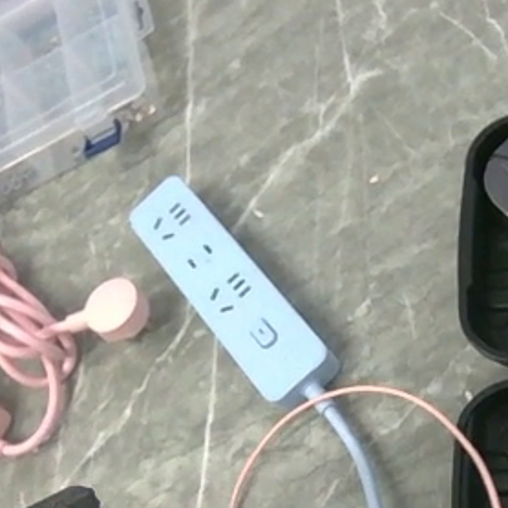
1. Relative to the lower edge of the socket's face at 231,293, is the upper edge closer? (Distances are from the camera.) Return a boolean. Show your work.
Normal (right, down, forward): (-0.44, -0.43, -0.79)
Result: False
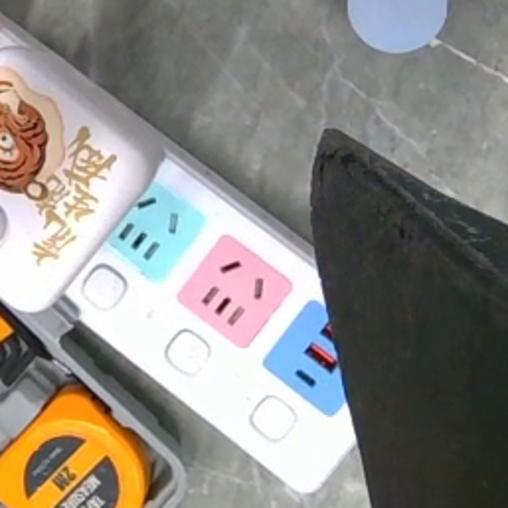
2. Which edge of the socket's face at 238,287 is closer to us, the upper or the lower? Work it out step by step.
Normal (right, down, forward): (0.01, 0.23, -0.97)
Result: Upper.
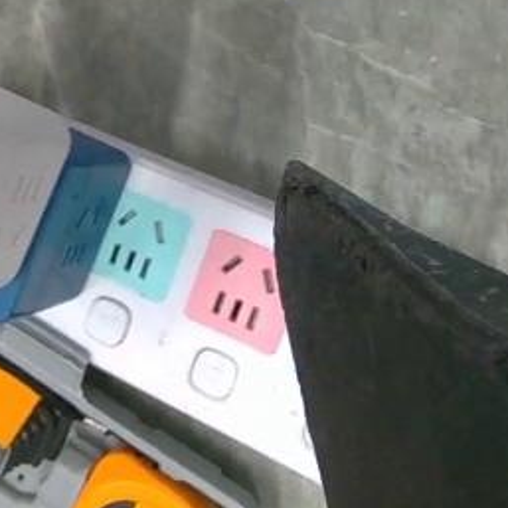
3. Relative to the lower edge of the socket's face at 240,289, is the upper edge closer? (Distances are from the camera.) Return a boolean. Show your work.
Normal (right, down, forward): (-0.20, 0.12, -0.97)
Result: True
